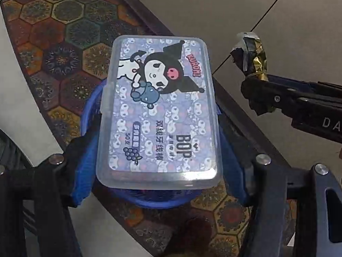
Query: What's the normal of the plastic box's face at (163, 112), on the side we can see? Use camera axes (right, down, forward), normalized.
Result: (0.15, -0.25, -0.96)
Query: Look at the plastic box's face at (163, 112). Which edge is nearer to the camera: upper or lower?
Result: The lower edge
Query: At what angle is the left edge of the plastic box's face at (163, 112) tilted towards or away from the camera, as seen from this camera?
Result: Towards the camera by 7°
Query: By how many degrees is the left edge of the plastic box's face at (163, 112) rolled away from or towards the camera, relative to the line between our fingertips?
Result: Towards the camera by 5°
